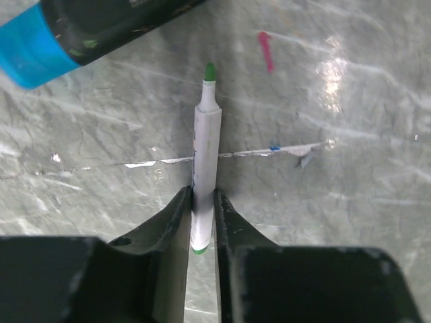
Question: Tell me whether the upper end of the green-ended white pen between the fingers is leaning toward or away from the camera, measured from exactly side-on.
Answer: Toward.

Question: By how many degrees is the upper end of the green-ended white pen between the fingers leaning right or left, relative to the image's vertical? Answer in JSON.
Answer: {"direction": "right", "degrees": 4}

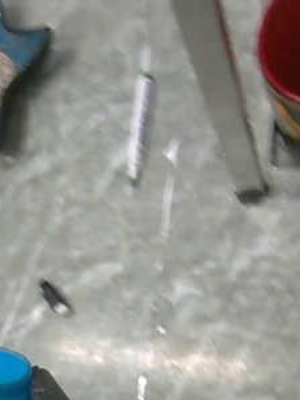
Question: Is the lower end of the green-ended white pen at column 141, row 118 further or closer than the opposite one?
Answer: Closer.

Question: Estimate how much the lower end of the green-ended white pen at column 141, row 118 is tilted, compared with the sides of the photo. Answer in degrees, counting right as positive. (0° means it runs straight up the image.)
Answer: -6

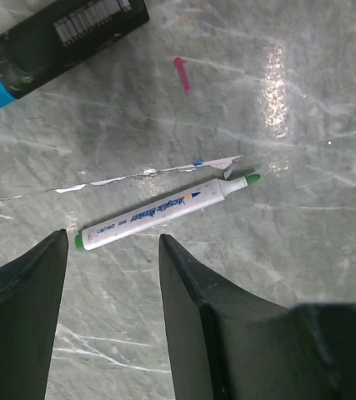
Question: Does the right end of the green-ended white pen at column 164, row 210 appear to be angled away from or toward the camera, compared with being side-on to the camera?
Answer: Toward.

